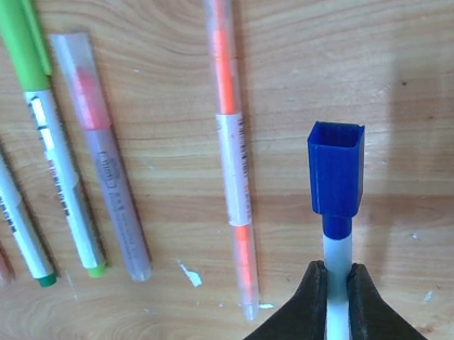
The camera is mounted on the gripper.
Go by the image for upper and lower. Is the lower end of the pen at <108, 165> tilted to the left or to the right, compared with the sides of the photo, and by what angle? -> Right by 17°.
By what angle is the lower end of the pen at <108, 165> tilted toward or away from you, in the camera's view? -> Away by 16°.
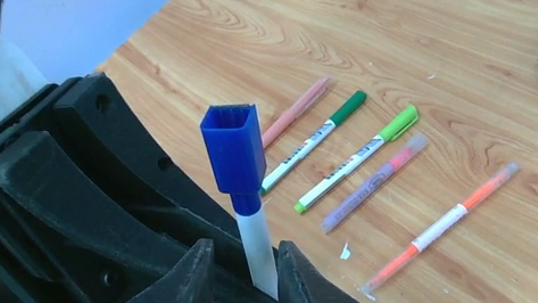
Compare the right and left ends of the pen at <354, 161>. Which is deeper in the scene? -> Right.
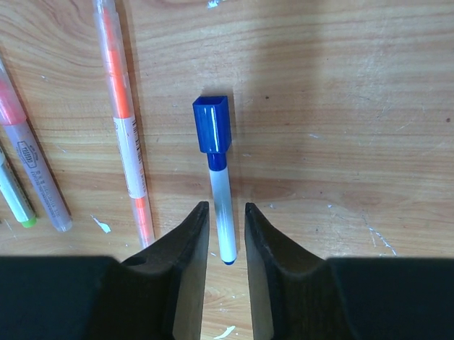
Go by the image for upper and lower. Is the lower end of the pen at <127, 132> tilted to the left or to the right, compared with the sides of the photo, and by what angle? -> Right by 11°.
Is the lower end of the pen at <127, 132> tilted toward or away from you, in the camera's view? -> Away.
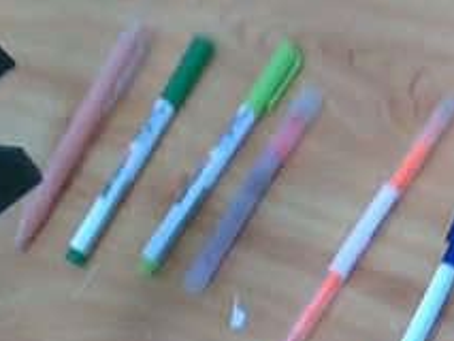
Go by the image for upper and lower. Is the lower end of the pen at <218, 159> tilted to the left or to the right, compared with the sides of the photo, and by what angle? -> Left by 35°.
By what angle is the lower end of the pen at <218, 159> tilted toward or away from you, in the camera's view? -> Toward by 9°.
